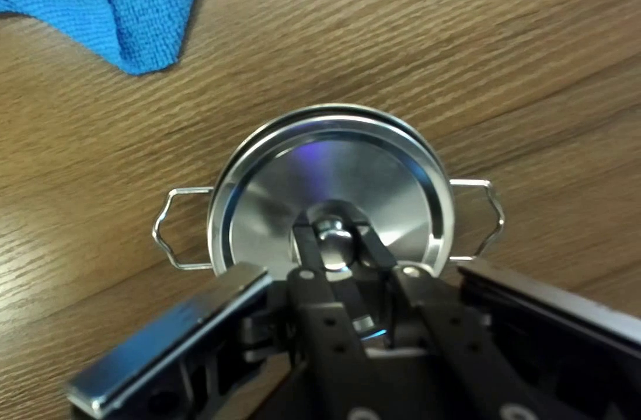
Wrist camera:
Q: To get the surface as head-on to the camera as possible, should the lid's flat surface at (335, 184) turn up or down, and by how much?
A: Turn it 18° up.
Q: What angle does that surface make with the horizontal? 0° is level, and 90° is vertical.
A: 6°.
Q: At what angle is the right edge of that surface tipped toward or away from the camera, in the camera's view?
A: 10° away.
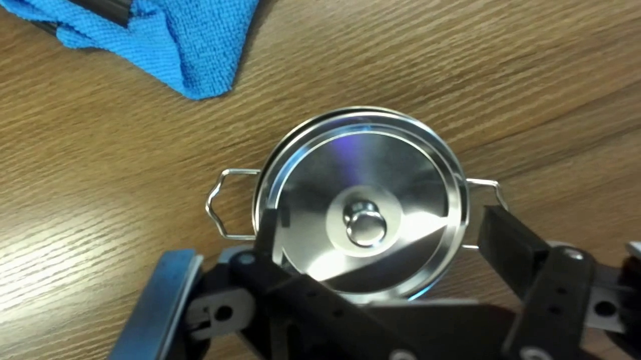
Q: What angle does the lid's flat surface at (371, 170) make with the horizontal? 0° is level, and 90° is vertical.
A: 2°.
